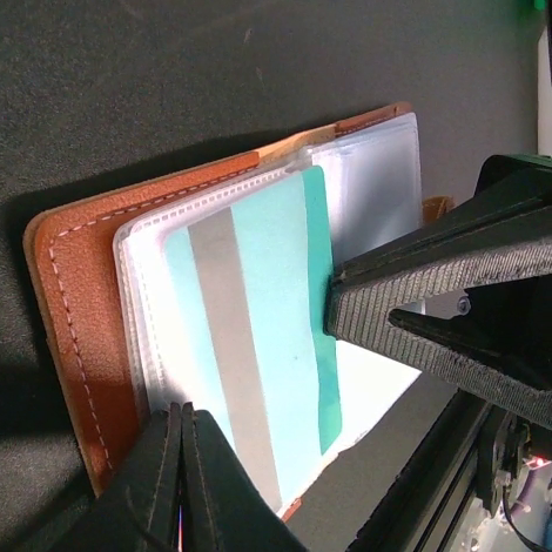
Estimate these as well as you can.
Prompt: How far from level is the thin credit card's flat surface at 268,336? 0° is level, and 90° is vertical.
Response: 2 degrees

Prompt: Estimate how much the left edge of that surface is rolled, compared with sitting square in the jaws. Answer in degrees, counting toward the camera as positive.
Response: 43

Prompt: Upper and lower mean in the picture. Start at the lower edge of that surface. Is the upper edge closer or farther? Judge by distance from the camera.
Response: Closer

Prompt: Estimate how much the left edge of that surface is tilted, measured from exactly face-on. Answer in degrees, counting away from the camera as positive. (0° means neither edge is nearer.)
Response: -54

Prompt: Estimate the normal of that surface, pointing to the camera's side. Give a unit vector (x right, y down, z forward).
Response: (0.81, 0.11, -0.58)

